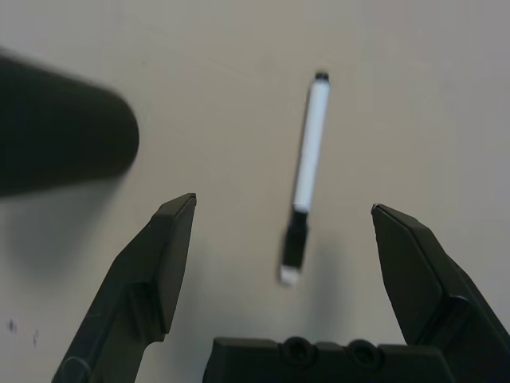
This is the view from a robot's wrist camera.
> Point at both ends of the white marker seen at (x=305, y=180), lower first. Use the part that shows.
(x=289, y=284) and (x=321, y=72)
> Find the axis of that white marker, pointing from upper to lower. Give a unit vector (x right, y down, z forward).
[-0.13, 0.98, 0.15]
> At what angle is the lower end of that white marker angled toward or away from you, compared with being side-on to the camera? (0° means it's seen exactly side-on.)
6 degrees away
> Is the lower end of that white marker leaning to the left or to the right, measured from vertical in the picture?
Left
